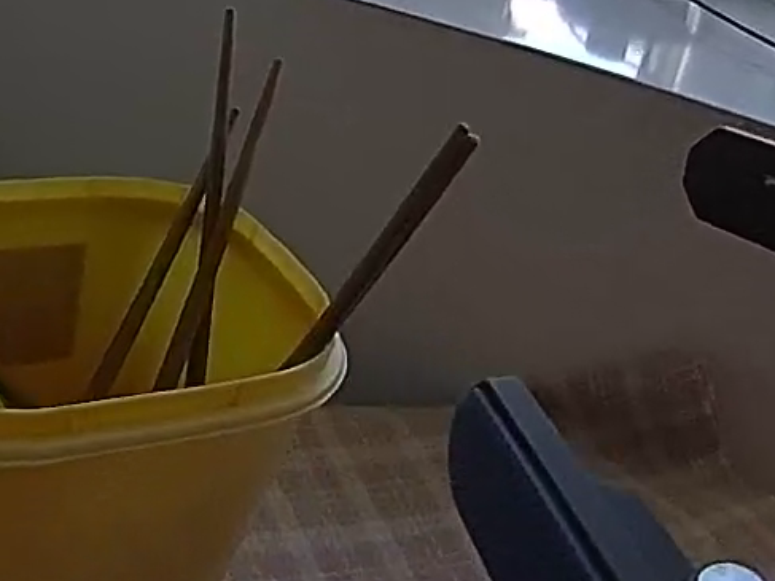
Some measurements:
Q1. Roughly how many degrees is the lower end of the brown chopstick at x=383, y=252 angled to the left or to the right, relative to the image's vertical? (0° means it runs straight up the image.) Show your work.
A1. Ends: lower x=291, y=372; upper x=471, y=130
Result: to the left by 37°

